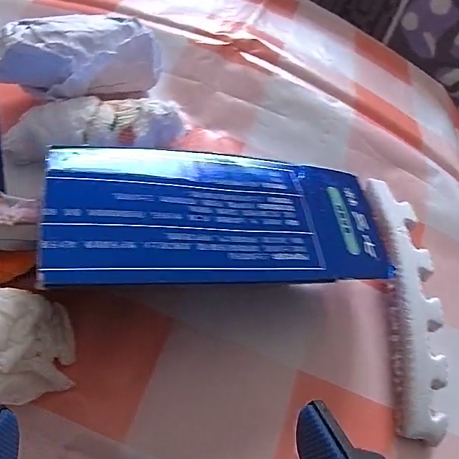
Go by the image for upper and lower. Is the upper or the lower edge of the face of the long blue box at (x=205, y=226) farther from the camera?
upper

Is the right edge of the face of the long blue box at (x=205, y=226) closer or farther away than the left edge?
farther away

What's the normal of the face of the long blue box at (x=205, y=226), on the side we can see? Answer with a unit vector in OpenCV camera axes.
x=0.45, y=-0.48, z=-0.75

